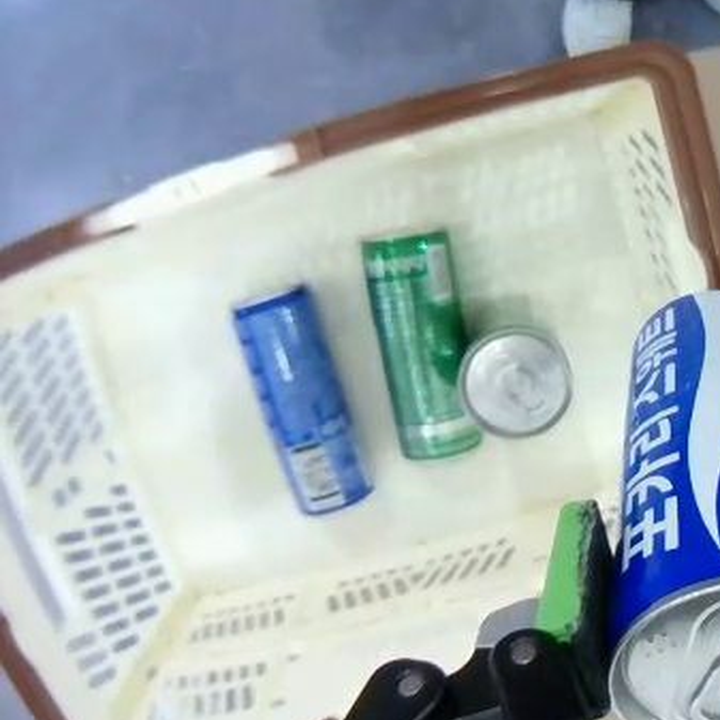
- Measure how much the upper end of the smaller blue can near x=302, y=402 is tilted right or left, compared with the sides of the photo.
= 20 deg left
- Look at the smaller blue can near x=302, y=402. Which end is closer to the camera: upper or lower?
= The upper end
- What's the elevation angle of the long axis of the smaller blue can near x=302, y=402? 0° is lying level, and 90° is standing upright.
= 1 deg
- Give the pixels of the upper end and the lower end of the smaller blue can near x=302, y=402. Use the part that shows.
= x=266, y=295 and x=343, y=507
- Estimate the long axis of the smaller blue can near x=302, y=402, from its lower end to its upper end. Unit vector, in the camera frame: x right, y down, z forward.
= (-0.33, -0.94, -0.12)
